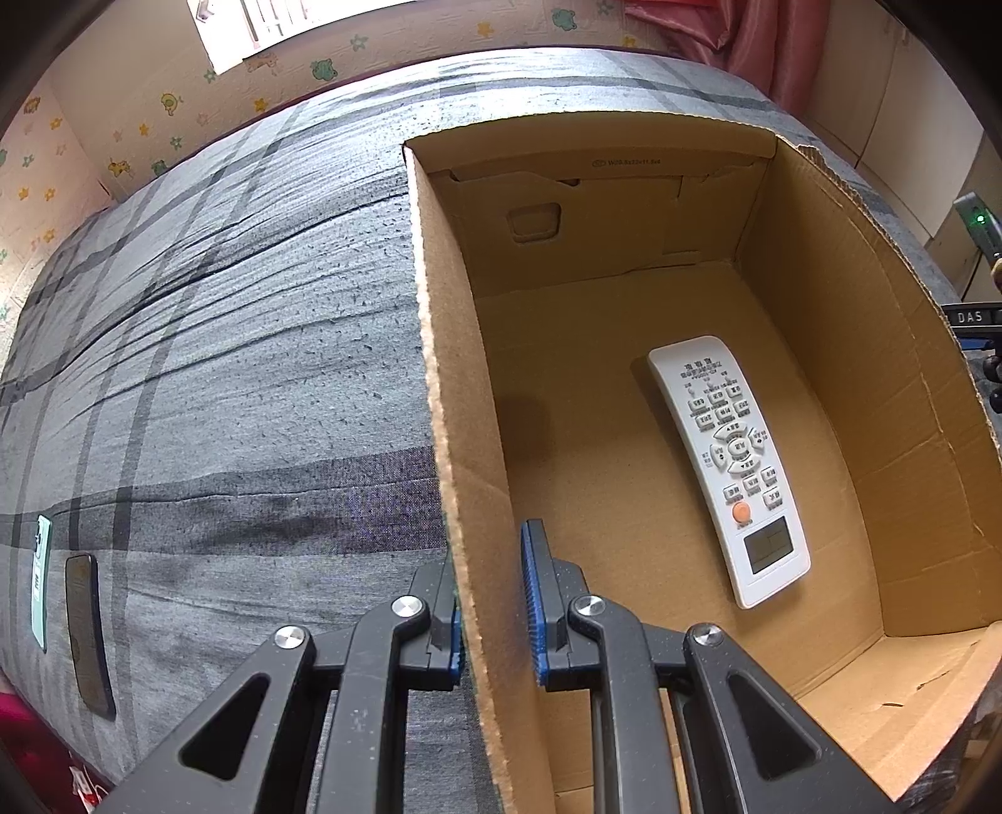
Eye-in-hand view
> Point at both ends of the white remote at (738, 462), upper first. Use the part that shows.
(679, 335) and (780, 595)
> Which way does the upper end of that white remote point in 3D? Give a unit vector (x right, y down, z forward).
x=-0.31, y=-0.88, z=0.35
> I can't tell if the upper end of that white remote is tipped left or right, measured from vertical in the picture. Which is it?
left
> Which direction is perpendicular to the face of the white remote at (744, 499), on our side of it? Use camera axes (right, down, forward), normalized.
x=-0.08, y=-0.35, z=-0.93
